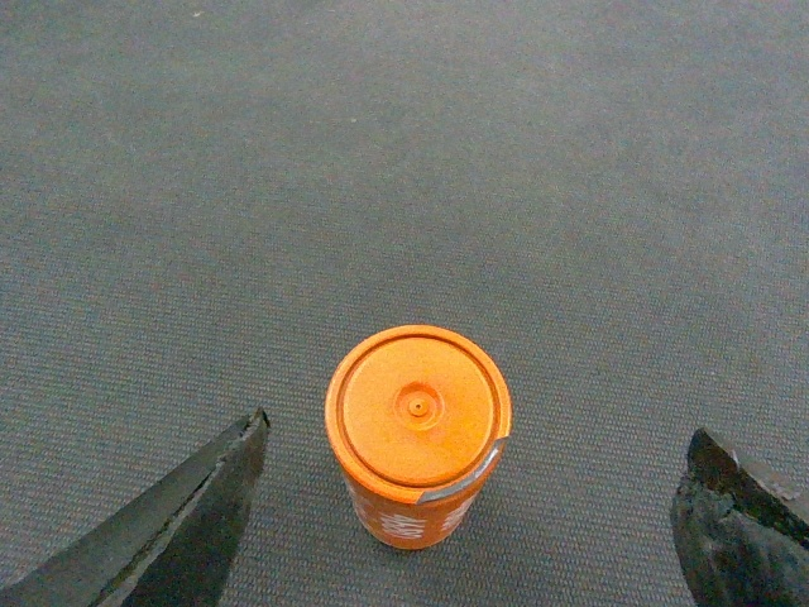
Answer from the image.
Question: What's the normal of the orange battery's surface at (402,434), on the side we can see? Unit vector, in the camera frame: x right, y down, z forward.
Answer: x=0.01, y=-0.57, z=-0.82

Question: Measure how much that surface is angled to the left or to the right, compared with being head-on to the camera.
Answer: 0°.

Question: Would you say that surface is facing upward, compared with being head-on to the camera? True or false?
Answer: True.

